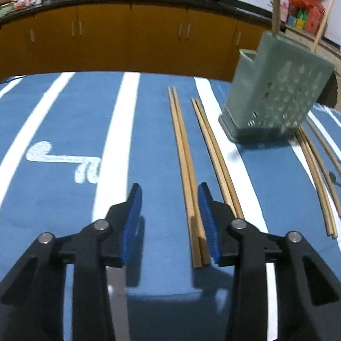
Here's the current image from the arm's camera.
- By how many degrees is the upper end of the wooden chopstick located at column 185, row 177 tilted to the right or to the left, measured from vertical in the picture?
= 9° to the left.
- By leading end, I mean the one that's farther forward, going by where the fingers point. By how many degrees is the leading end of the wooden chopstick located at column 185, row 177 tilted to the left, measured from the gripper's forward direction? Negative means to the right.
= 5
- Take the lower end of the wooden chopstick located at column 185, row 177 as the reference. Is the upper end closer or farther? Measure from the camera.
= Farther.
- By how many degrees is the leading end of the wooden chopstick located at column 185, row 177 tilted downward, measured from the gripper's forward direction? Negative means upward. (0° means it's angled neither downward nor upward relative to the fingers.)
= -30
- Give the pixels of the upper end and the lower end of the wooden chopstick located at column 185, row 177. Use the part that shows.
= column 170, row 87 and column 198, row 267
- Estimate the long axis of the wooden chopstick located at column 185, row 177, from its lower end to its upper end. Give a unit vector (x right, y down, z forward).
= (-0.08, -0.80, 0.59)
